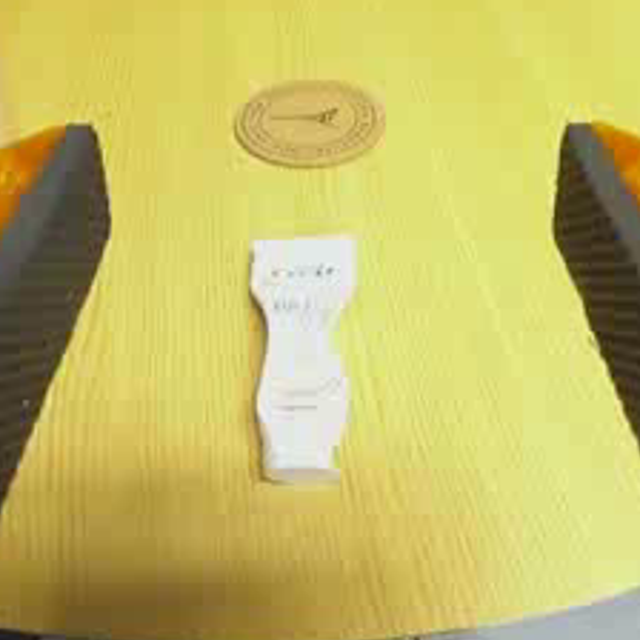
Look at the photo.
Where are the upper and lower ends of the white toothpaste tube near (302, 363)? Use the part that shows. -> (303, 235) and (300, 487)
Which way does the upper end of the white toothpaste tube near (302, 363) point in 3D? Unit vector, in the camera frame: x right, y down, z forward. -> (-0.01, -0.78, 0.63)
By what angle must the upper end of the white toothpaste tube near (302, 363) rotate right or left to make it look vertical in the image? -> Turn it 1° left.
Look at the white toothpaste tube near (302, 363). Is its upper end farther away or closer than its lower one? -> Farther away.
